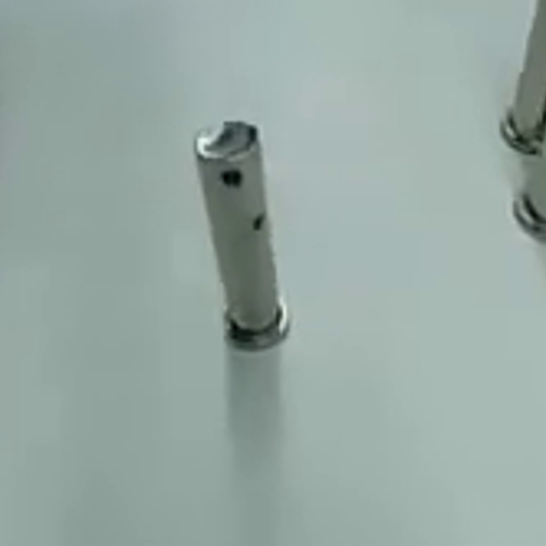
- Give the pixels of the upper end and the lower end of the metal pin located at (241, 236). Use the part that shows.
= (223, 124) and (261, 348)
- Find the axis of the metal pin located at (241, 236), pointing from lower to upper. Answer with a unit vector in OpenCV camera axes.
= (-0.09, -0.64, -0.76)
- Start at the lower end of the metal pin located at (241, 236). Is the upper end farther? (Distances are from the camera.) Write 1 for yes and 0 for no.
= 0
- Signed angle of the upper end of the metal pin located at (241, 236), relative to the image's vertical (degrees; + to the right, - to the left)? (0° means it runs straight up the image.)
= -10
